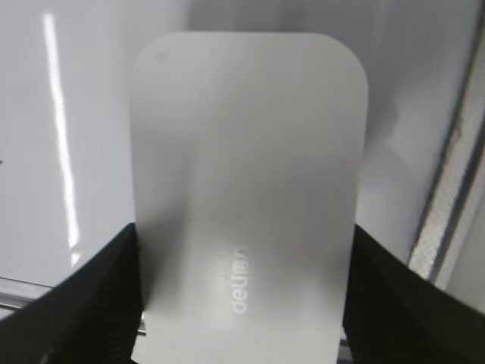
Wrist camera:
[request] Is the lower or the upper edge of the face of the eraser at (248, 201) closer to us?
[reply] Upper
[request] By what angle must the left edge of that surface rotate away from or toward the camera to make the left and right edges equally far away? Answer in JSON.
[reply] {"turn": "toward", "degrees": 3}
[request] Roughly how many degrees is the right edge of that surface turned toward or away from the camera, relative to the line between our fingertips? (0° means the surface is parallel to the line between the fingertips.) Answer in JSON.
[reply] {"direction": "toward", "degrees": 5}
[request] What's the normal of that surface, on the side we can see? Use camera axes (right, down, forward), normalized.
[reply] (-0.07, 0.29, -0.95)
